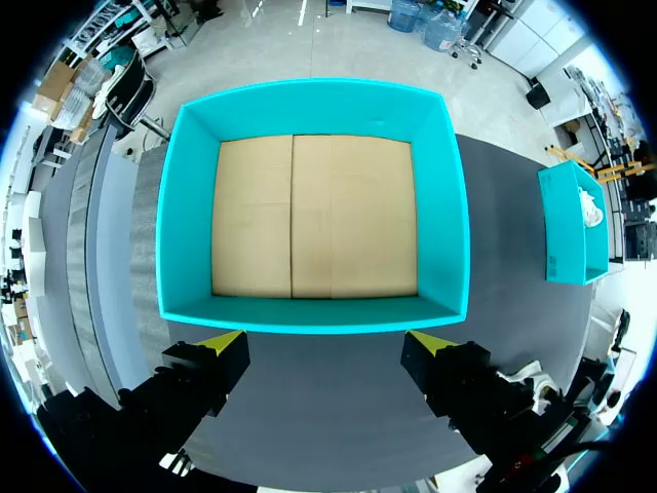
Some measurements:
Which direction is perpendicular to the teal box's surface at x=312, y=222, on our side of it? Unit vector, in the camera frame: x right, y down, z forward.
[0.03, -0.03, -1.00]
